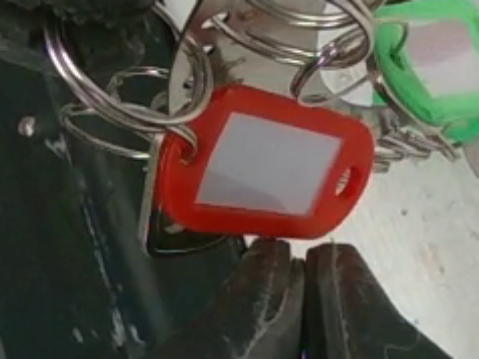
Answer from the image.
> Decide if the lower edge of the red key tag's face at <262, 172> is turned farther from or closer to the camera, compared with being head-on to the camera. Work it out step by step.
Normal (right, down, forward): x=0.46, y=0.55, z=-0.69
Result: Farther from the camera.
